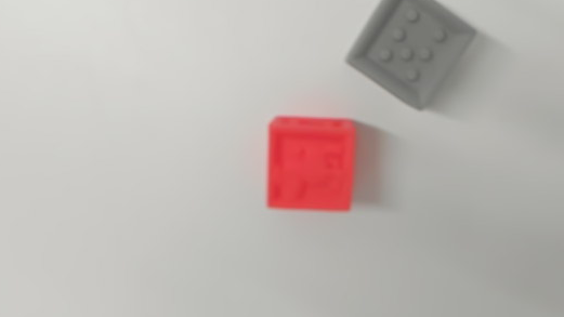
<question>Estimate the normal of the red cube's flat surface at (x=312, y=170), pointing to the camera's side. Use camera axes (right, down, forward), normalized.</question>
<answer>(-0.06, 0.09, -0.99)</answer>
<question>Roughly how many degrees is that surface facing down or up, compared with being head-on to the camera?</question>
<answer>Down by 7 degrees</answer>
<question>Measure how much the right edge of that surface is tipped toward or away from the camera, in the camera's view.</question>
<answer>Toward by 1 degree</answer>
